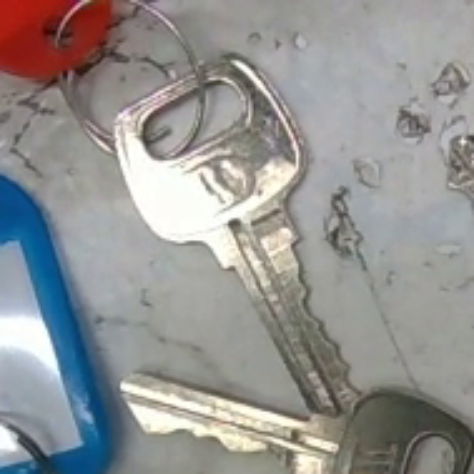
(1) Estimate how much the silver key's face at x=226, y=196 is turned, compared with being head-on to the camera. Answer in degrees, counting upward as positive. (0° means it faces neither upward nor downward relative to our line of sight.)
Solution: 5
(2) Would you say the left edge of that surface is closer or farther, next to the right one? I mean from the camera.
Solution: Farther
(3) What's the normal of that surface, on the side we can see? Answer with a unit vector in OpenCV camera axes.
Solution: x=-0.21, y=-0.05, z=-0.98
